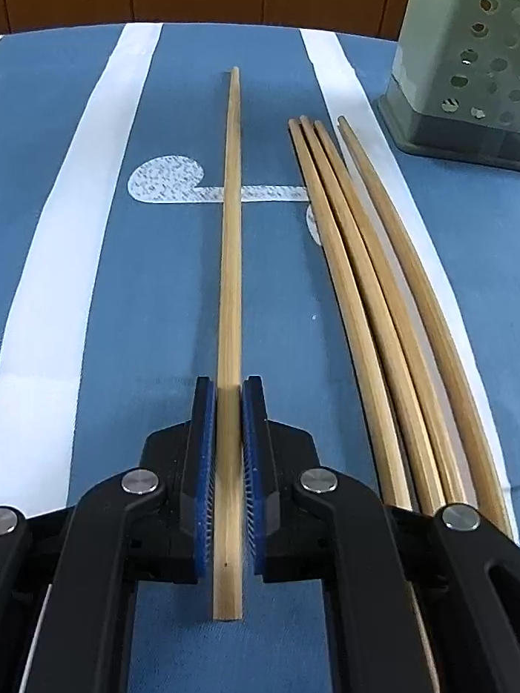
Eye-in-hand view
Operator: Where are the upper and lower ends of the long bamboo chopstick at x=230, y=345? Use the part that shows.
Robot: x=233, y=67 and x=226, y=620
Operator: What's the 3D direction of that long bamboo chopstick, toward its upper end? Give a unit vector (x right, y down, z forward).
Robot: [-0.03, -0.86, 0.51]
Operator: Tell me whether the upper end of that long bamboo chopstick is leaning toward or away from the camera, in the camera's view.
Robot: Away from the camera.
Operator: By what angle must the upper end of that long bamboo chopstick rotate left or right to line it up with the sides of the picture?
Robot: Turn it 1° left.
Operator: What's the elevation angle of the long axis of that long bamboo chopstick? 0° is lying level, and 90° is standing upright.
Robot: 1°.
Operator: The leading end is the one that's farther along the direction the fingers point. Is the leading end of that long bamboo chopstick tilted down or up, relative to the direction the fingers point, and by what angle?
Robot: 35° up.
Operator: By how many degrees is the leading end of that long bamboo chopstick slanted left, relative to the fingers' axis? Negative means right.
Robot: -1
